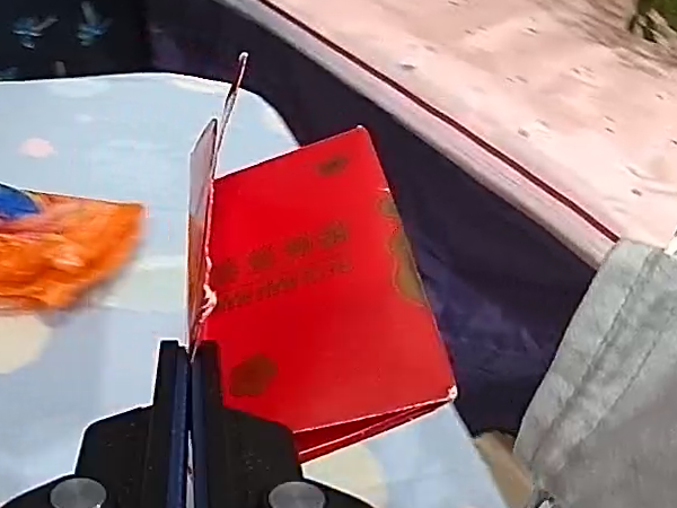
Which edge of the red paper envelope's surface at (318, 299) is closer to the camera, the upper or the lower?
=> Lower.
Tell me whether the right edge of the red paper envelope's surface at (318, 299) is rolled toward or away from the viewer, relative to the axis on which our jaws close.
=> Toward.
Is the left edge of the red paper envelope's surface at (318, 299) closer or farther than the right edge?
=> Farther.
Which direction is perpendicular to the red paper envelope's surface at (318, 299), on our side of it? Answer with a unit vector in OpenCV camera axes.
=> [-0.20, -0.59, -0.78]
